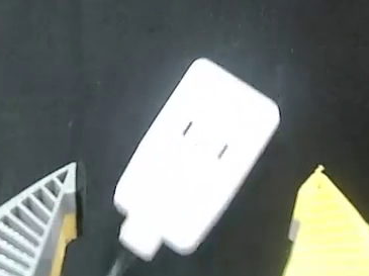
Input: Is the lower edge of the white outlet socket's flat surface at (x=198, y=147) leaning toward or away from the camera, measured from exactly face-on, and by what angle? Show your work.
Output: Normal (right, down, forward): x=0.11, y=-0.03, z=-0.99
Result: 1° toward the camera.
